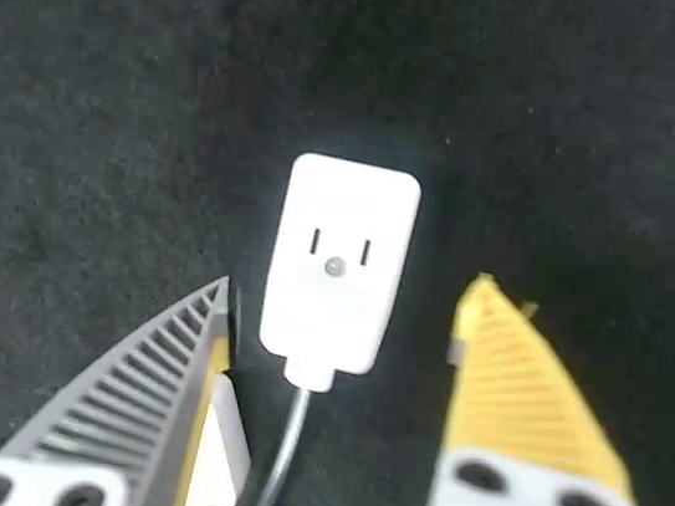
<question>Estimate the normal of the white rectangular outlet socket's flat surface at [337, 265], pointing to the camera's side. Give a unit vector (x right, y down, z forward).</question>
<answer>x=-0.03, y=0.14, z=-0.99</answer>
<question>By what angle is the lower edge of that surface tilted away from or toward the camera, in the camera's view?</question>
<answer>9 deg away</answer>
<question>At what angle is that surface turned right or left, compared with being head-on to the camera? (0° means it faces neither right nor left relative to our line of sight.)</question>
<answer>2 deg left</answer>
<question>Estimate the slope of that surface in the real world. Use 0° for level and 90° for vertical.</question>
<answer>2 deg</answer>
